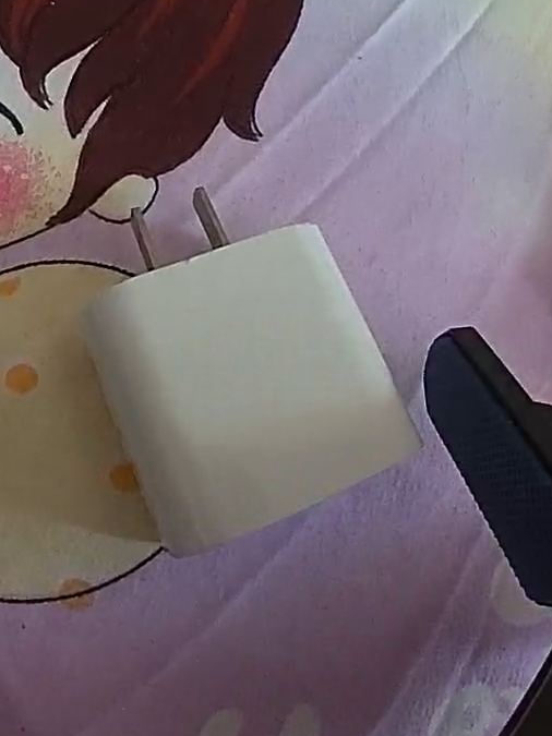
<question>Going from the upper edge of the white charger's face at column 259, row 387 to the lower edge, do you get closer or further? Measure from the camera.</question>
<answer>closer</answer>
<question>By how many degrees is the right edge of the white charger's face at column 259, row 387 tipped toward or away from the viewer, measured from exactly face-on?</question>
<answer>13° away</answer>
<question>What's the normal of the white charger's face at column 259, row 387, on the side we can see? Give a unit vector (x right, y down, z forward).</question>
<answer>x=0.24, y=-0.22, z=-0.95</answer>
